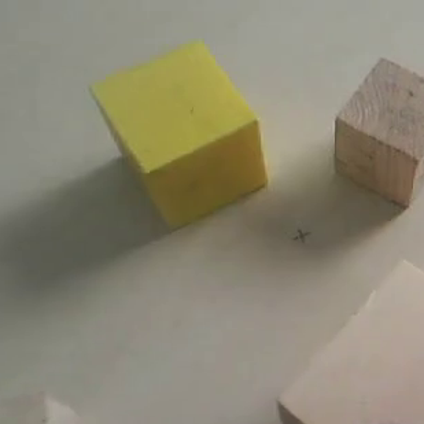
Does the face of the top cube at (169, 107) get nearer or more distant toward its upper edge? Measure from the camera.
More distant
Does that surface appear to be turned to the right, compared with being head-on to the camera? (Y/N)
N
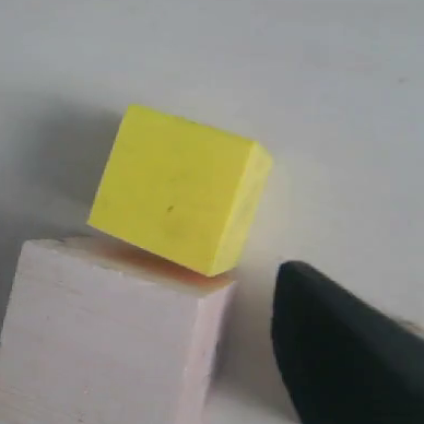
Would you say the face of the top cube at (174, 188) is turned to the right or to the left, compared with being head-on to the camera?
To the left
